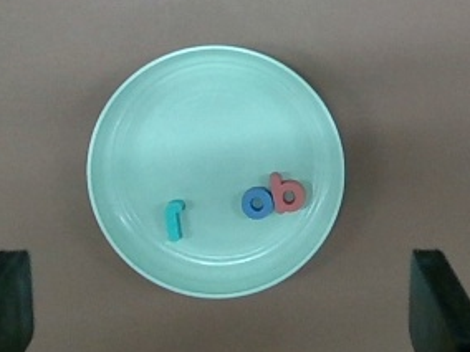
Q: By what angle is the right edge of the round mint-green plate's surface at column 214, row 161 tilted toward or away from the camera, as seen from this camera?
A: toward by 5°
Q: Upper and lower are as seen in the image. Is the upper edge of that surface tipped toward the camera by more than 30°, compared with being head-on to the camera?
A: no
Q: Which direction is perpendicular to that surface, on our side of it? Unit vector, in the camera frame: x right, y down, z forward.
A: [-0.06, 0.27, -0.96]
